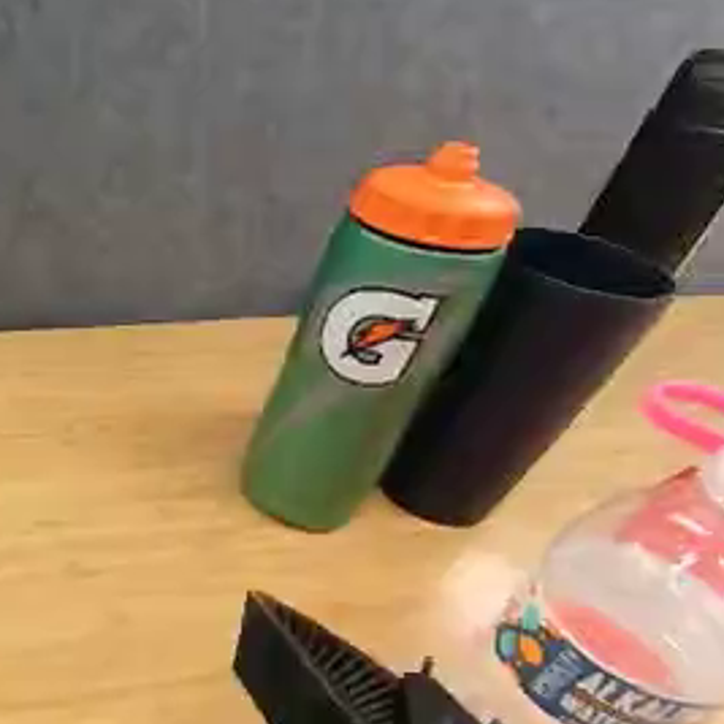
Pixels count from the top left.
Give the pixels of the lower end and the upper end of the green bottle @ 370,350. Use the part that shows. 286,522 and 468,144
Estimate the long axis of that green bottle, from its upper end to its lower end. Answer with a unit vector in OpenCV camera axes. (-0.34, 0.84, 0.42)
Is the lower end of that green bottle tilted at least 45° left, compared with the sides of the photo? no
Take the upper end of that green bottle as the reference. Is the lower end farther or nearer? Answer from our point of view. farther
